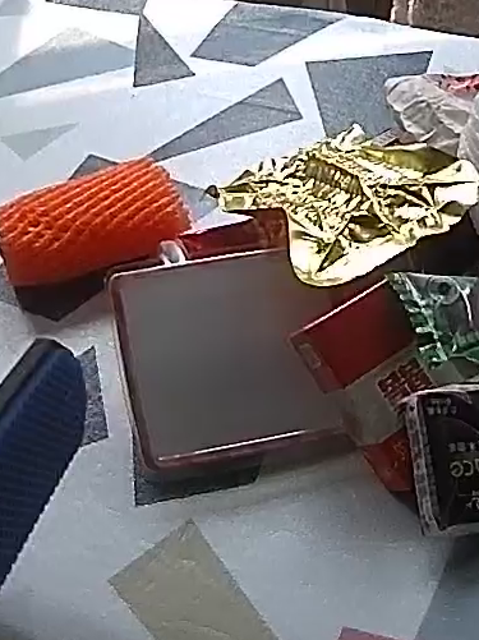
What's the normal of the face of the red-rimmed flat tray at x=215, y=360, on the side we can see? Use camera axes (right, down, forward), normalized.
(-0.01, -0.19, -0.98)
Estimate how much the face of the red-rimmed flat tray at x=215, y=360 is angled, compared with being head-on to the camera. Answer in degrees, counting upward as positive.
8
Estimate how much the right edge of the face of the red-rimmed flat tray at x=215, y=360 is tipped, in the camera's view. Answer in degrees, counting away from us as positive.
-2
